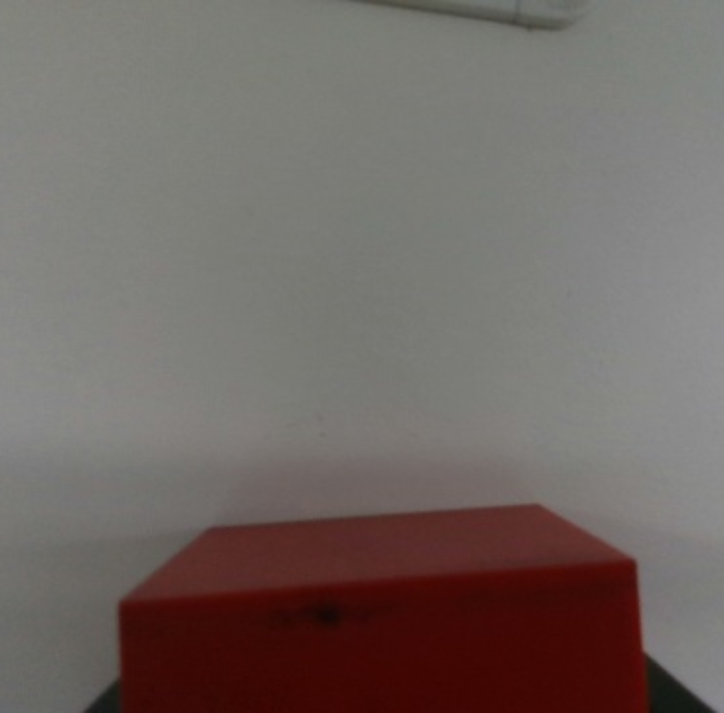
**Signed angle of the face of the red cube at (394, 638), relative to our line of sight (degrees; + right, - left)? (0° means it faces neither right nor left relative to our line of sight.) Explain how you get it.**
Normal (right, down, forward): (0.07, -0.13, -0.99)
Result: 6

